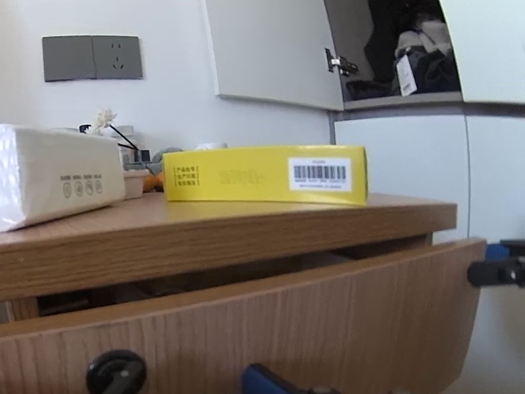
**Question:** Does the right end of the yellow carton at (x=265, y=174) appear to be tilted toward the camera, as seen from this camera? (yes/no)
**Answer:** Yes

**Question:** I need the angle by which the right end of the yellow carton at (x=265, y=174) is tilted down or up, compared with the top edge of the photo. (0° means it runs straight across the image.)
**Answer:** Down by 1°

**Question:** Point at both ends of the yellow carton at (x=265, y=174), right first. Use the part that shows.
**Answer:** (x=366, y=180) and (x=163, y=175)

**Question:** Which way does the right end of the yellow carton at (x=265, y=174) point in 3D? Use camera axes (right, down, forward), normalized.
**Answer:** [0.95, 0.03, -0.31]

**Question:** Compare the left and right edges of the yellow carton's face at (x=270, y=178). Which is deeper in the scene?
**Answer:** Left

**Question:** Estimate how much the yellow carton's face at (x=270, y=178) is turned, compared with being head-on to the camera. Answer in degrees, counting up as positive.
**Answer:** -2

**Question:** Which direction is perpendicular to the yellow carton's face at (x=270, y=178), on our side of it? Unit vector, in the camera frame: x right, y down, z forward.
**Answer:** [-0.31, 0.08, -0.95]

